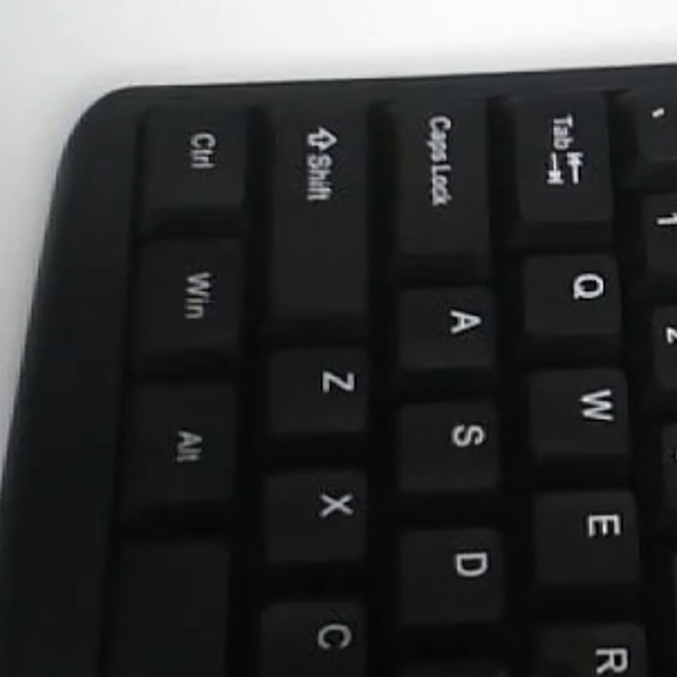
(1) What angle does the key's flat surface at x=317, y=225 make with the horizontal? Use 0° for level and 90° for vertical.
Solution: 1°.
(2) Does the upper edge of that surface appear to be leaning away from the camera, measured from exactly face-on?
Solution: Yes.
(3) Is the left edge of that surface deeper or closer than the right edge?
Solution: Deeper.
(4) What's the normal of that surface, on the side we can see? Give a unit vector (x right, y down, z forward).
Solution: x=-0.14, y=-0.43, z=-0.89
